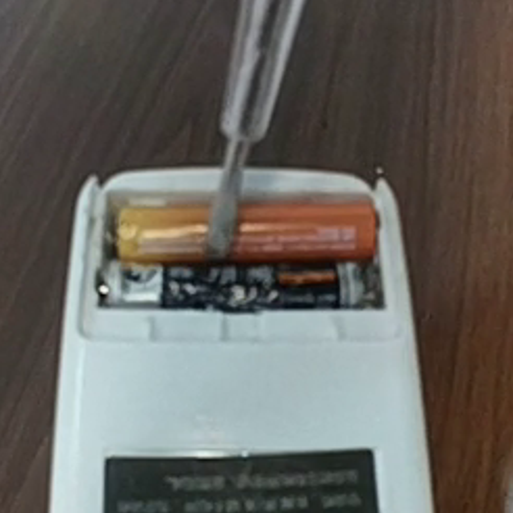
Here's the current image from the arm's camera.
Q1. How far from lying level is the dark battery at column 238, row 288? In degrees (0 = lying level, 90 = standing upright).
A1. 30 degrees.

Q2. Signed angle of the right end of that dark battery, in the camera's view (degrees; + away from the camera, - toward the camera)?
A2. 3

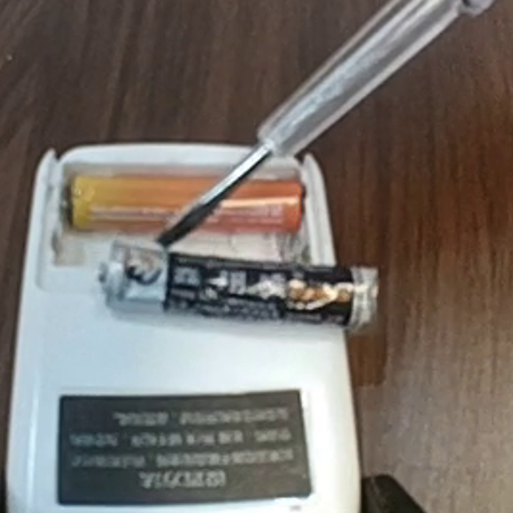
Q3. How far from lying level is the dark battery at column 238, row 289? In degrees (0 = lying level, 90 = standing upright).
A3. 11 degrees.

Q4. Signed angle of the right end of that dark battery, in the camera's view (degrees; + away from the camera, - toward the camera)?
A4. -1

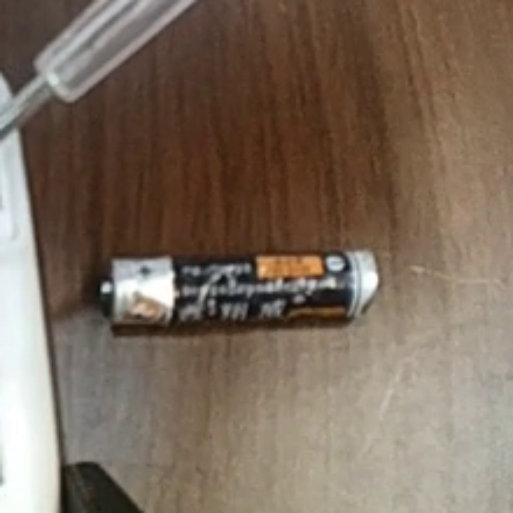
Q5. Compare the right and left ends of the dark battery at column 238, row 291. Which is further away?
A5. Right.

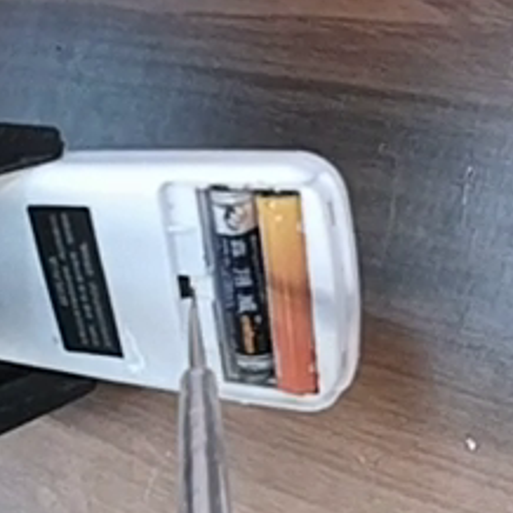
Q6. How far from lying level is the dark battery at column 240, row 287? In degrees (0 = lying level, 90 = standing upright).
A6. 29 degrees.

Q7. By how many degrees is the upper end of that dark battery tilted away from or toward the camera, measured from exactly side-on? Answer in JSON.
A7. {"direction": "toward", "degrees": 27}

